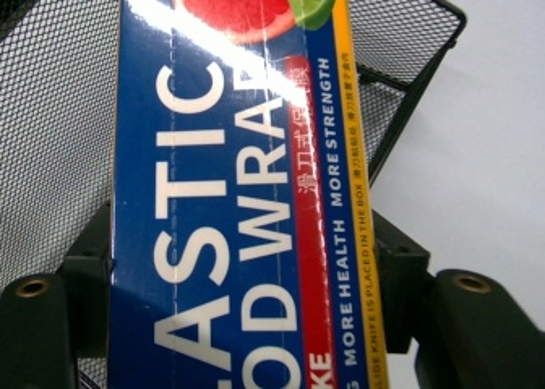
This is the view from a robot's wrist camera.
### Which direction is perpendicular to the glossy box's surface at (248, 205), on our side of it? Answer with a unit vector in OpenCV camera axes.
(0.12, -0.20, -0.97)

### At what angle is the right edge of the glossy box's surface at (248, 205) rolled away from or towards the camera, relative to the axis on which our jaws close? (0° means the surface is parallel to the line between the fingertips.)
towards by 5°

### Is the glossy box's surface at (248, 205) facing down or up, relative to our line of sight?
up

